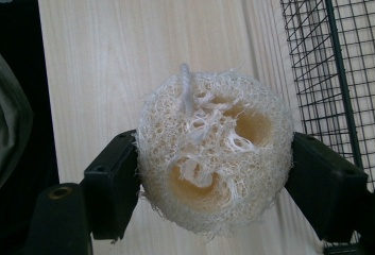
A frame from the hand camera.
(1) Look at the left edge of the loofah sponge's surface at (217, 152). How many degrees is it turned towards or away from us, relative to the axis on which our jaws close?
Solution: 4 degrees towards us
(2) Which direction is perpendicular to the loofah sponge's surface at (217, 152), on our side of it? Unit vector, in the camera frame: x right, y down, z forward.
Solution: x=0.07, y=0.06, z=-1.00
